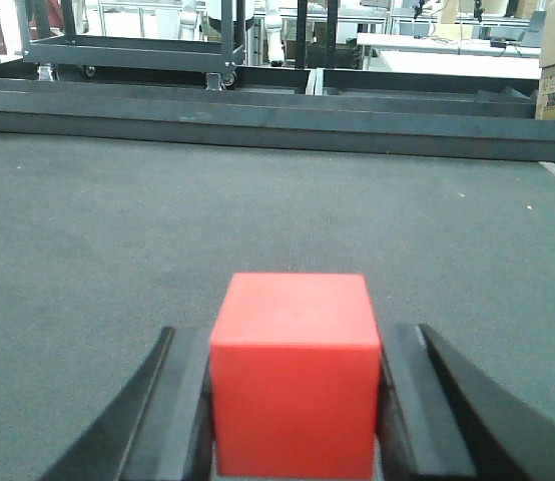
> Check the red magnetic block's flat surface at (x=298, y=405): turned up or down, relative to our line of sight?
down
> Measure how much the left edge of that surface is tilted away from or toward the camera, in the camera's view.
1° away
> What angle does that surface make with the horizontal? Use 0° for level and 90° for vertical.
84°
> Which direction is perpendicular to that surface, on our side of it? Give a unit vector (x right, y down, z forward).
(-0.05, 0.41, -0.91)
